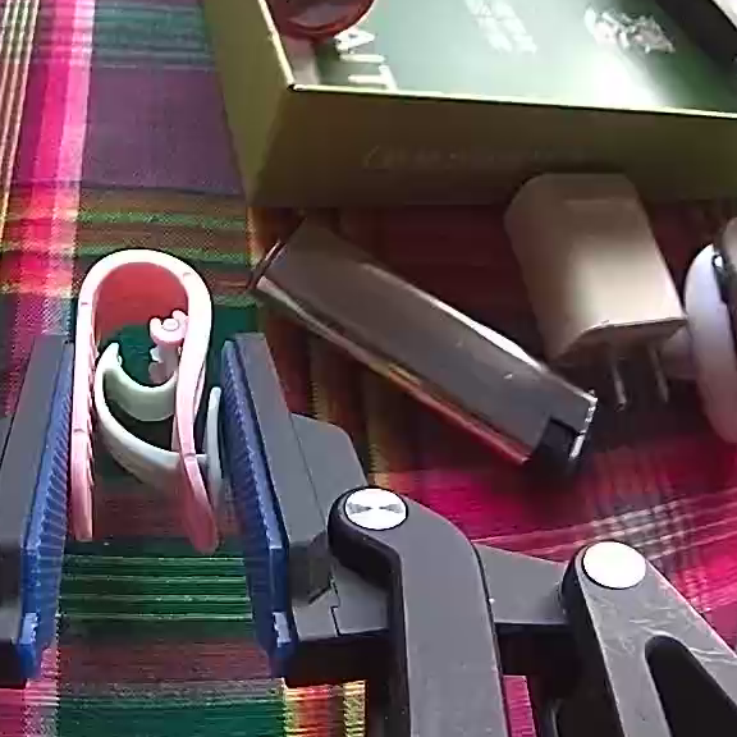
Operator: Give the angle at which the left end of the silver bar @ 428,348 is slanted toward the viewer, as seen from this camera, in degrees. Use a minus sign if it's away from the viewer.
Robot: 6
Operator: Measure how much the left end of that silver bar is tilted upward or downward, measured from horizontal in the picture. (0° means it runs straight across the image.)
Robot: 33° up
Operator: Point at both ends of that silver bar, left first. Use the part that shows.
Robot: 270,245 and 584,450
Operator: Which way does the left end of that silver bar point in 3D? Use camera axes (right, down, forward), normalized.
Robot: x=-0.83, y=-0.55, z=-0.05
